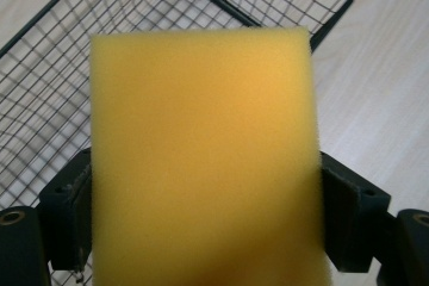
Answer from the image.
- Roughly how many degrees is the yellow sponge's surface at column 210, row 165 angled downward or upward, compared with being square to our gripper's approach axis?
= 20 deg up
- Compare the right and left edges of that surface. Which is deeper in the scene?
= Right
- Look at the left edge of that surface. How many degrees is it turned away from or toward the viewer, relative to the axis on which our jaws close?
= 1 deg toward
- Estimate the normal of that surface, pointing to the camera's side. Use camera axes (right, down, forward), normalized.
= x=0.17, y=-0.05, z=-0.99
